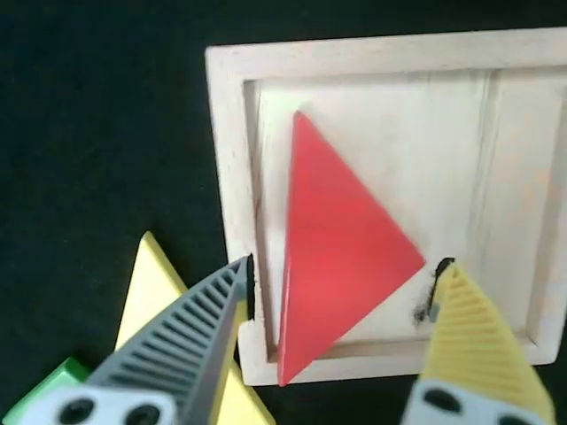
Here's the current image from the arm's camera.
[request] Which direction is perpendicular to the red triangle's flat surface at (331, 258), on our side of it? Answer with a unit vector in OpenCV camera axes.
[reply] [0.10, 0.28, -0.95]
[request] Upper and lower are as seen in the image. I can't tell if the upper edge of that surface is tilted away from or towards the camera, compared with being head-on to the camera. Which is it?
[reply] Towards
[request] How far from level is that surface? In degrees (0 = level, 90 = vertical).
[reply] 4 deg
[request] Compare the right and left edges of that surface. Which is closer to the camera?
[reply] Left
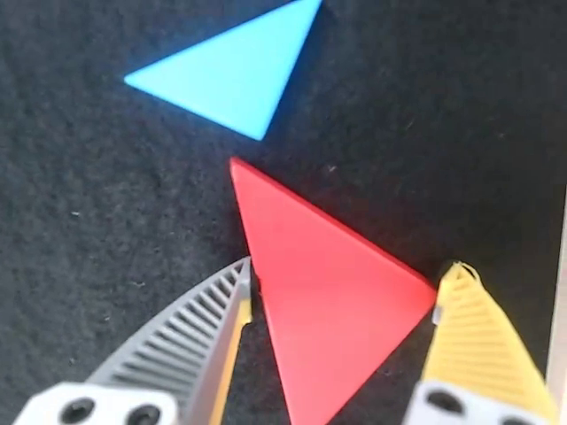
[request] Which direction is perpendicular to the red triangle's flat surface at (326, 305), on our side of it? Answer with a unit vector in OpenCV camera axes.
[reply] [-0.01, 0.37, -0.93]
